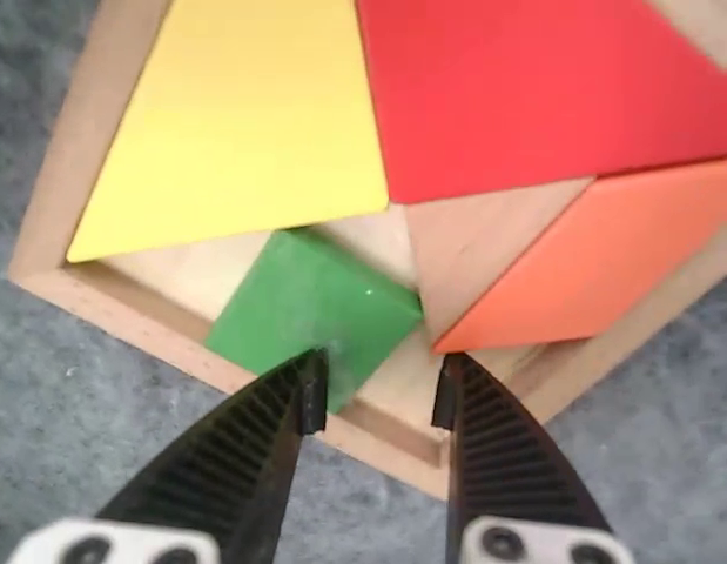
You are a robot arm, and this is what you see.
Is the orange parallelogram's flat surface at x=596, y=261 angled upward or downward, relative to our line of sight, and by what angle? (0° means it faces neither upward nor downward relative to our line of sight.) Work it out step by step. Normal (right, down, forward): (-0.05, 0.50, -0.86)
Result: 29° down.
